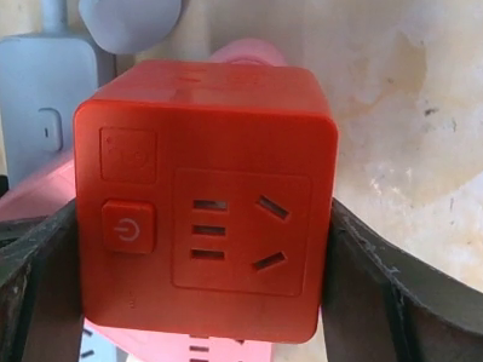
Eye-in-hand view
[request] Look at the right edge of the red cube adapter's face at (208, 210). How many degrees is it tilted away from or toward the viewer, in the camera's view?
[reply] toward by 5 deg
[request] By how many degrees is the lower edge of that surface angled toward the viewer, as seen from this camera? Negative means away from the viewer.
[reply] -22
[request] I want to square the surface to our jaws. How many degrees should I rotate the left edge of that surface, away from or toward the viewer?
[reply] turn it toward the viewer by 4 deg
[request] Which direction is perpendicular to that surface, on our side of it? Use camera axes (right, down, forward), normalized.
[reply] x=-0.02, y=0.32, z=-0.95
